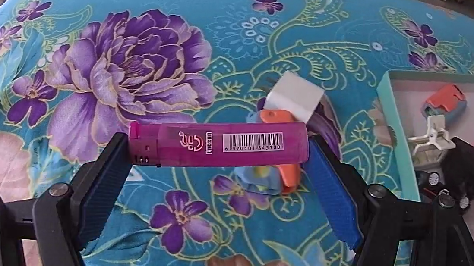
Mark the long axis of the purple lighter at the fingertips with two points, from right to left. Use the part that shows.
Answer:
[308, 141] and [128, 144]
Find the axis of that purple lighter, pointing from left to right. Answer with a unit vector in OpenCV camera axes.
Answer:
(0.99, -0.03, 0.12)
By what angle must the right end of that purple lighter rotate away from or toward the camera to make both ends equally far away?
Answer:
Turn it toward the camera by 3 deg
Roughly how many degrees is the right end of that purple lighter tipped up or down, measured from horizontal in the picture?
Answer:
Up by 1 deg
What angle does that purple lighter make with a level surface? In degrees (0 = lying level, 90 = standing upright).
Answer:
1 deg
